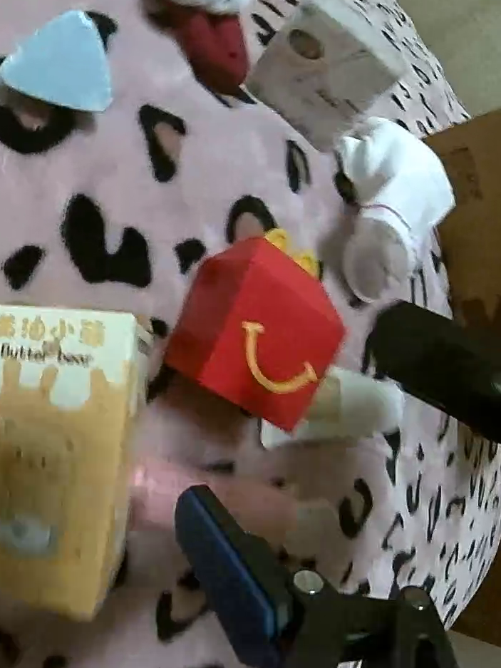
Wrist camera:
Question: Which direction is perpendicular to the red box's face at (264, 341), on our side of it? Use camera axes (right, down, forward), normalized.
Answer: (0.50, 0.15, -0.85)

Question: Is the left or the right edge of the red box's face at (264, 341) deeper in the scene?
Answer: The right edge.

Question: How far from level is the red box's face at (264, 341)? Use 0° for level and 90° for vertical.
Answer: 16°.

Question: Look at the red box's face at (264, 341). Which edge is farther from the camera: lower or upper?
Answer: The lower edge.

